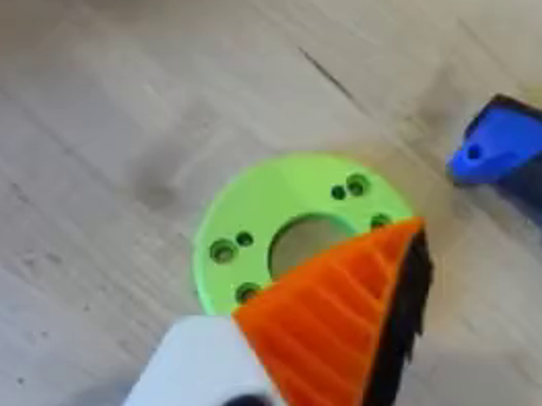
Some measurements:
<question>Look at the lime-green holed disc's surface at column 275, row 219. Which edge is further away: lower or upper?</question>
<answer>upper</answer>
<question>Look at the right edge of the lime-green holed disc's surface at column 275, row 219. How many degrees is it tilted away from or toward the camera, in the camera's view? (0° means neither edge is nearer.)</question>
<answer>away by 3°</answer>
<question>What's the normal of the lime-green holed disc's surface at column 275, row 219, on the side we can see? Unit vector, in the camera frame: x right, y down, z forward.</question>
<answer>[0.05, -0.25, -0.97]</answer>
